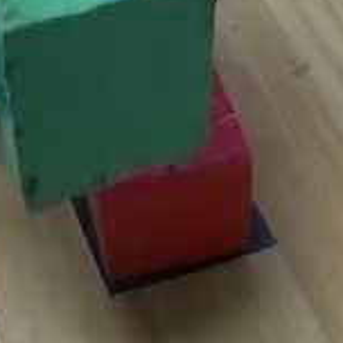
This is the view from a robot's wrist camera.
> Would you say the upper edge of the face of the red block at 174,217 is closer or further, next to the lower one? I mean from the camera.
Closer
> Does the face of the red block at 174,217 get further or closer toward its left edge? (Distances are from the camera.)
Closer
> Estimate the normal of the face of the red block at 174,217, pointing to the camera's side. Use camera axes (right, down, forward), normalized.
(0.25, 0.69, -0.68)
